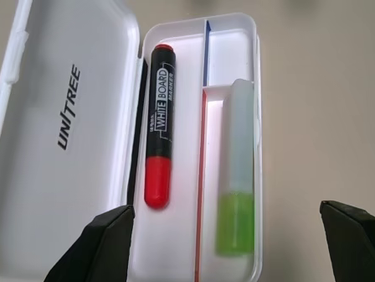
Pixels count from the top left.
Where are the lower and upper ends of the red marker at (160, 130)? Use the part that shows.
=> (156, 208) and (163, 44)
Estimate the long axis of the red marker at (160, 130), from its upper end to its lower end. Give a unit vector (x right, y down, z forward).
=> [-0.02, 0.89, -0.45]
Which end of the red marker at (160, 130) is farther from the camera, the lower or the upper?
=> upper
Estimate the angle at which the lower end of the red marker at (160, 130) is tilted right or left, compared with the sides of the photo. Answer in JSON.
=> {"direction": "left", "degrees": 3}
